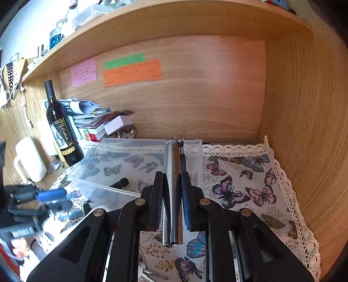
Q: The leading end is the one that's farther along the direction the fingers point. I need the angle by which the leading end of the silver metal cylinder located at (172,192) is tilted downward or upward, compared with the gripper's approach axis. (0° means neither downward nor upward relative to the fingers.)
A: Up by 37 degrees
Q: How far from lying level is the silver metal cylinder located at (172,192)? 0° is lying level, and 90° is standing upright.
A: 19 degrees
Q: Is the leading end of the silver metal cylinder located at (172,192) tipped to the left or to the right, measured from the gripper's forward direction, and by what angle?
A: Left by 1 degree
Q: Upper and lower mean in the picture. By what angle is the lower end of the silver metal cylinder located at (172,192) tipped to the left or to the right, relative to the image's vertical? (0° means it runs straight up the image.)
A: Right by 1 degree
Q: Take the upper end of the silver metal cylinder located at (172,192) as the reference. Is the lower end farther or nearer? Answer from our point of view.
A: Nearer
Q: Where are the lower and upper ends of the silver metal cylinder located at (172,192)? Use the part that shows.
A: (172,244) and (171,139)
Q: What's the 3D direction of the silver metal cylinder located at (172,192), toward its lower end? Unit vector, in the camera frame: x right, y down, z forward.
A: x=0.02, y=0.77, z=-0.64
